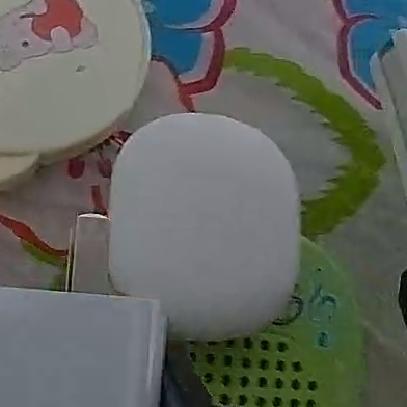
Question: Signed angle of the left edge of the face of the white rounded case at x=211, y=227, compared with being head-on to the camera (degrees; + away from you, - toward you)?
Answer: -18

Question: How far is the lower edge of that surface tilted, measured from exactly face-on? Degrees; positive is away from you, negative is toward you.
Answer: -15

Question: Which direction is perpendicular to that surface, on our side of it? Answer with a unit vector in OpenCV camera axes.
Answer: x=0.28, y=-0.29, z=-0.92

